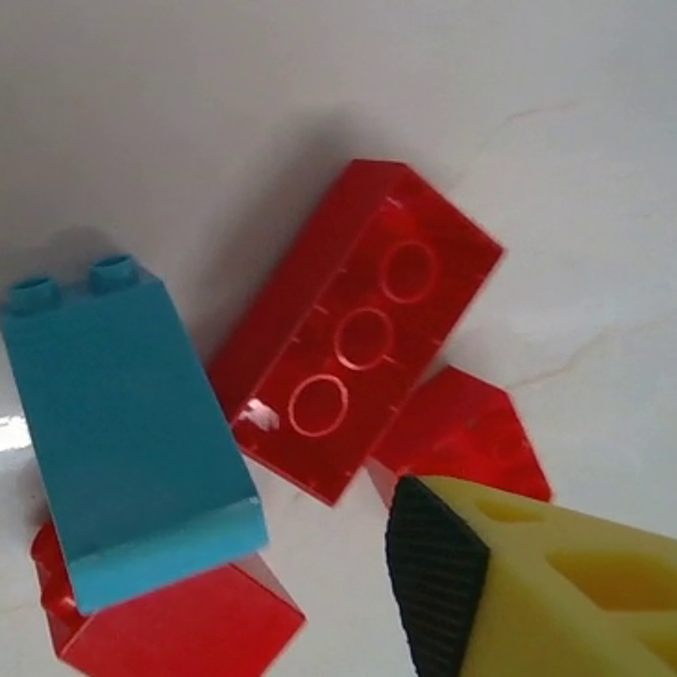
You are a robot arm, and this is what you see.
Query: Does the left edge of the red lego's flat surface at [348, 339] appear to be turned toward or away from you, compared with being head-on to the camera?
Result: Toward.
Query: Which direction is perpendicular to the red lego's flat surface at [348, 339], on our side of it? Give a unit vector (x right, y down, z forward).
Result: x=0.50, y=0.26, z=-0.83
